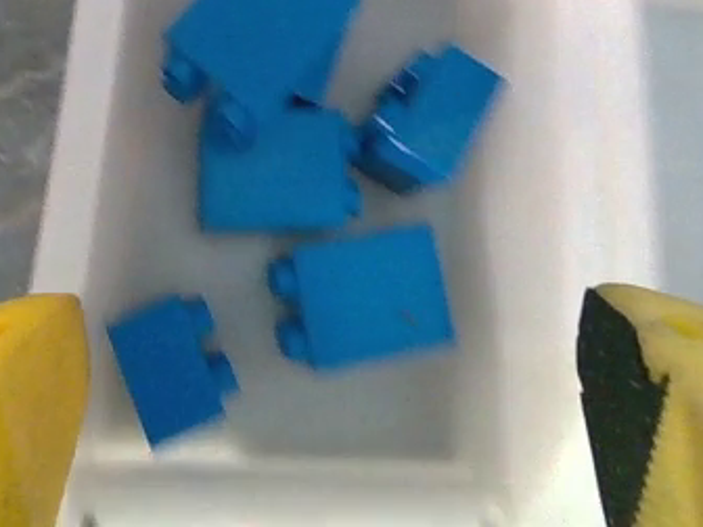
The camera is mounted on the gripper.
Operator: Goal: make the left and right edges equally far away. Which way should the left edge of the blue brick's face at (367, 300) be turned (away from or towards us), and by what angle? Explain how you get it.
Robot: Normal (right, down, forward): (0.19, -0.01, -0.98)
Result: turn it 12 degrees away from us
